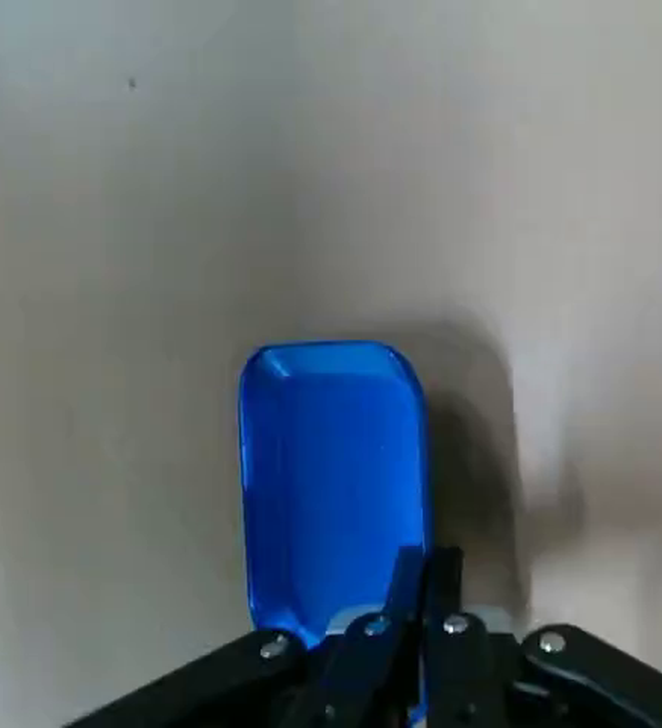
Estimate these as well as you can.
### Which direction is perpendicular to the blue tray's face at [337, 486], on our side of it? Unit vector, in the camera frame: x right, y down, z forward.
[-0.49, 0.07, -0.87]

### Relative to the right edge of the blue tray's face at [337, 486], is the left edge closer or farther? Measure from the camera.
farther

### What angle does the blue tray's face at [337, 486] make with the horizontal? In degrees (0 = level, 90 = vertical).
12 deg

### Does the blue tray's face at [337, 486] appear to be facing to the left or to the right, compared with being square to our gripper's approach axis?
to the left

